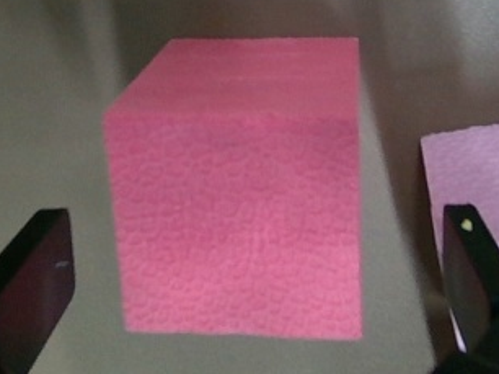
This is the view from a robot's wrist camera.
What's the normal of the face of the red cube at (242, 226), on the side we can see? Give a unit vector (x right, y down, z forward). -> (-0.20, 0.43, -0.88)
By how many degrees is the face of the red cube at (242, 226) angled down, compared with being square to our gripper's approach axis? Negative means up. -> 1
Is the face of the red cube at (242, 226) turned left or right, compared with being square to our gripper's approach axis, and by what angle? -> 8 deg left.
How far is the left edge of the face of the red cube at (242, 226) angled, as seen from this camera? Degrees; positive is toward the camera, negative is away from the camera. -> -14
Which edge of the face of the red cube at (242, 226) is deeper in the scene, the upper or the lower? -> Lower.
